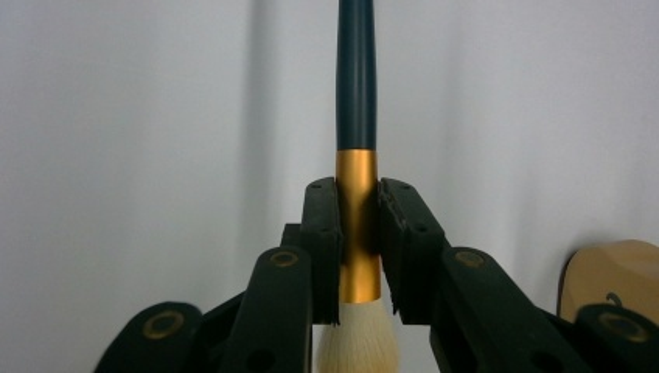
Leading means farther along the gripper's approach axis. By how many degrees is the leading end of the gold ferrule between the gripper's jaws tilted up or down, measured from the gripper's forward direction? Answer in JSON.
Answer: {"direction": "up", "degrees": 75}
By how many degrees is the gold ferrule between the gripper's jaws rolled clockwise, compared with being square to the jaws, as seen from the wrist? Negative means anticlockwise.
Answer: -2
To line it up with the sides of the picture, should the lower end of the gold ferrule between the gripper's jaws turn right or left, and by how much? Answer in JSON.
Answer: {"turn": "left", "degrees": 1}
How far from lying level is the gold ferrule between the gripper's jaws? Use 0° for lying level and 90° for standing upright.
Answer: 3 deg
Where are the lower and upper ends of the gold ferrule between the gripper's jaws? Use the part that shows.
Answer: (360, 302) and (356, 149)
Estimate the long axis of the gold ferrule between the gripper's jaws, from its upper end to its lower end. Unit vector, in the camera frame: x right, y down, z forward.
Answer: x=0.03, y=1.00, z=0.05
